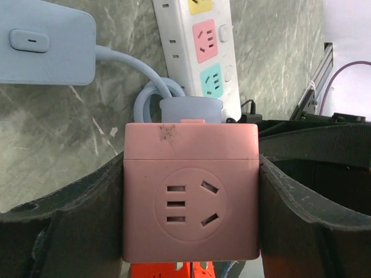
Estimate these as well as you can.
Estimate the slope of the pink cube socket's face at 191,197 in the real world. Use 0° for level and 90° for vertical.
53°
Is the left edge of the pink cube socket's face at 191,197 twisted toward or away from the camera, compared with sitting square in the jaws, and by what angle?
3° toward the camera
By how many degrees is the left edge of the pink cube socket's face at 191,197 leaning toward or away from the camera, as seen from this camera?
0°
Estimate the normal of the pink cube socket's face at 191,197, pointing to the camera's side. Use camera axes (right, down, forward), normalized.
x=-0.03, y=0.01, z=-1.00
